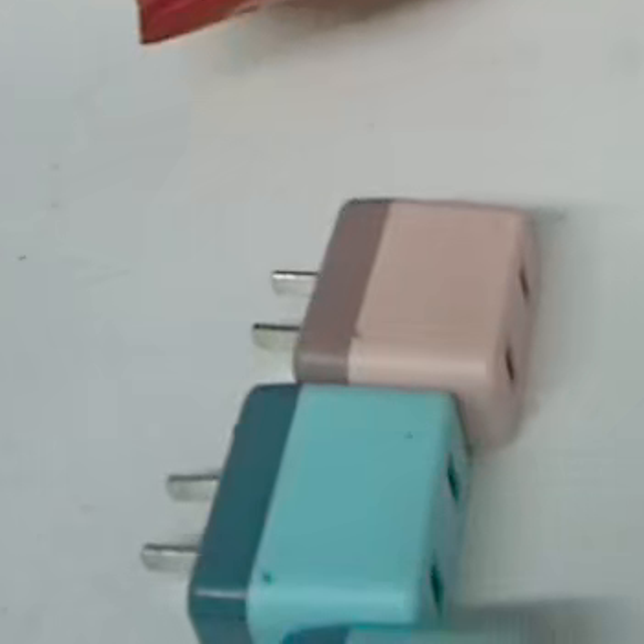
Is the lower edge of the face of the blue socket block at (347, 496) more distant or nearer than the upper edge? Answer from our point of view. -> nearer
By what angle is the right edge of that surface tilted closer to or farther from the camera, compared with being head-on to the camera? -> closer by 13 deg
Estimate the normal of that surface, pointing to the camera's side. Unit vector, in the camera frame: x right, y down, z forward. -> [-0.20, -0.59, -0.78]
